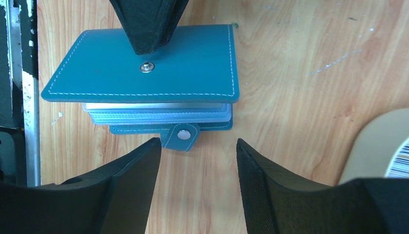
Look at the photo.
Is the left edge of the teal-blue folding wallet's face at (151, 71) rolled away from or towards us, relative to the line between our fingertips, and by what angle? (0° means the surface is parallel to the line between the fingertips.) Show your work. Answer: Normal (right, down, forward): [0.01, -0.59, -0.80]
Line between the fingertips: [1.00, 0.00, 0.00]
Result: towards by 1°
